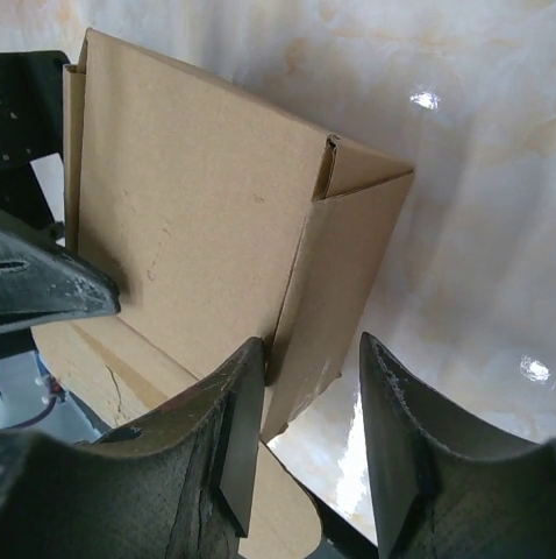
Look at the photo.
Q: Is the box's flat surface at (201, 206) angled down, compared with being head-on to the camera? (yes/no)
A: yes
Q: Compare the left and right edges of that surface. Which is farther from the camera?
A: the left edge
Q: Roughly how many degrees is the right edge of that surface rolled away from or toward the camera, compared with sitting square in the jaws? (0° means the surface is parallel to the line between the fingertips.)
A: toward the camera by 34 degrees
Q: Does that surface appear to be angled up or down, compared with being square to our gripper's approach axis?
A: up
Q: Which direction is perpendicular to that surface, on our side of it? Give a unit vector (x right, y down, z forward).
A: [-0.63, 0.24, -0.74]
